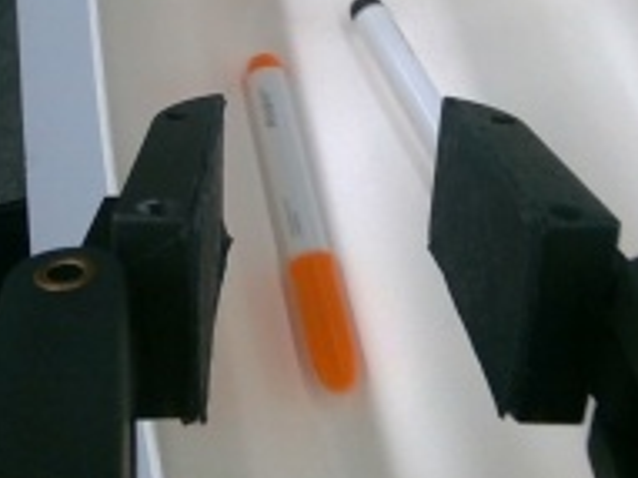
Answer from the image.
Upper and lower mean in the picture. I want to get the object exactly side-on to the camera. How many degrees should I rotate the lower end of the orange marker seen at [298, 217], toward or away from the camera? turn it away from the camera by 18 degrees
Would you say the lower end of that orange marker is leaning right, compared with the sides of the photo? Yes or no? yes
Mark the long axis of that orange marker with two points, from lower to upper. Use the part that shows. [342, 391] and [257, 55]
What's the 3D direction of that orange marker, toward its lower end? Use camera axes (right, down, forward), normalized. [0.24, 0.93, -0.27]
